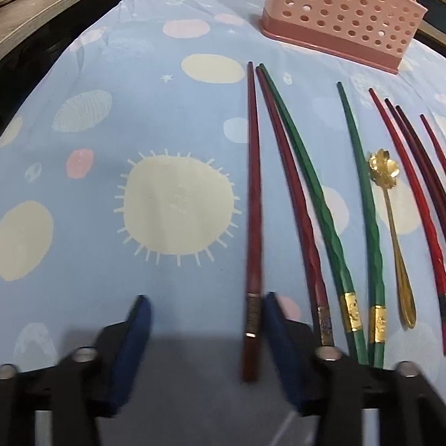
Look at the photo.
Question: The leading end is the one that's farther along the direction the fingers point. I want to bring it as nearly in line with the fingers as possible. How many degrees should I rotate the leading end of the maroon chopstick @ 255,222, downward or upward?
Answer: Turn it 48 deg down

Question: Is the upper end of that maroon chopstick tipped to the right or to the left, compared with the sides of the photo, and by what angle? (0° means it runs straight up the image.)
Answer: 0 deg

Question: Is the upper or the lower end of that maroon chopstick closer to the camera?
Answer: Lower

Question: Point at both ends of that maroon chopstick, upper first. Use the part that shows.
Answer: 250,62 and 248,383

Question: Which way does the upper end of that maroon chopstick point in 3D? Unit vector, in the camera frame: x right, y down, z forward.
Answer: [0.06, -0.88, 0.47]

